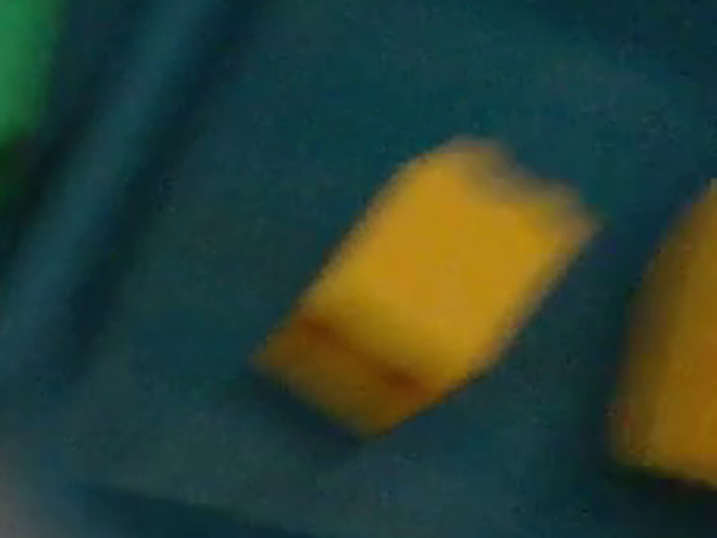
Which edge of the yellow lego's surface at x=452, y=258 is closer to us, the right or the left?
Left
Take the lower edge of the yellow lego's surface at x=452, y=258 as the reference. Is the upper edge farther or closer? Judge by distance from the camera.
Farther
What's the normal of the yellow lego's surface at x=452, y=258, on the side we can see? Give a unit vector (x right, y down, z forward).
(0.35, -0.38, -0.85)
